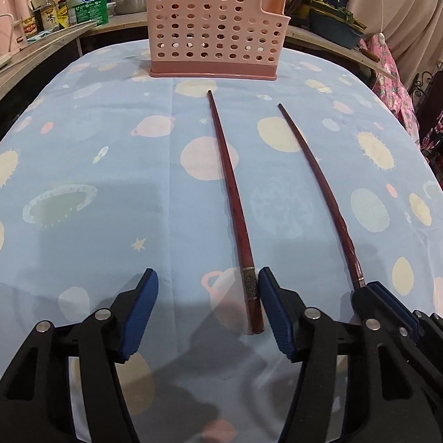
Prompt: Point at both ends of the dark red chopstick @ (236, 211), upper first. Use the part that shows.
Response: (209, 91) and (257, 333)

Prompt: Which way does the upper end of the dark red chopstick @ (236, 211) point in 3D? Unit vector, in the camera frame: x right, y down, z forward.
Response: [-0.14, -0.88, 0.44]

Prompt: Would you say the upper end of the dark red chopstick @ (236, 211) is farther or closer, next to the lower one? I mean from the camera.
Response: farther

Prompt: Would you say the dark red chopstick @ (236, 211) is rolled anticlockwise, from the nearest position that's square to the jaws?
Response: yes

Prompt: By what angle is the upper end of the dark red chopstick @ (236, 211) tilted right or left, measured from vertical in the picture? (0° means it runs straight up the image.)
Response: 11° left

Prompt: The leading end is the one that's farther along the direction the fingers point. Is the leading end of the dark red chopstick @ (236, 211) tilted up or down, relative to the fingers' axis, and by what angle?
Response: 46° up

